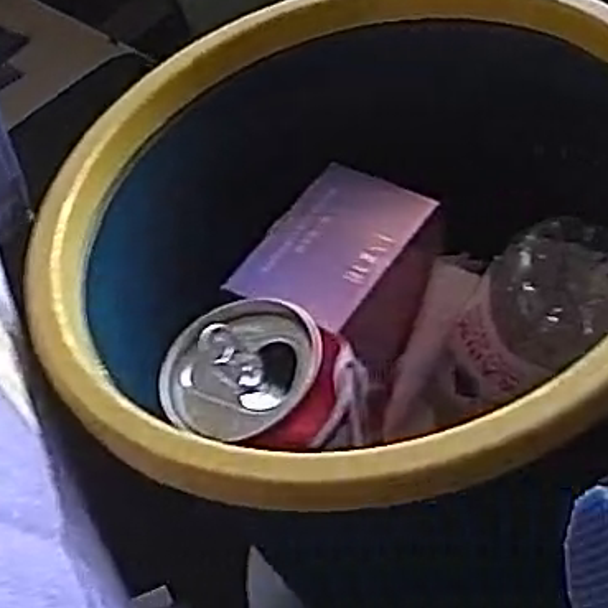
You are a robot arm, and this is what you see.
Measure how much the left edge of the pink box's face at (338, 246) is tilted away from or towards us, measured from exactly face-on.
Away by 10 deg.
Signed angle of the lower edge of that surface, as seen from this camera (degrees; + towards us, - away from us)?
40
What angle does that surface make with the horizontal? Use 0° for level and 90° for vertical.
7 deg.
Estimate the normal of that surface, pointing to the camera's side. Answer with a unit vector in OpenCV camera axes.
(-0.16, -0.60, -0.79)
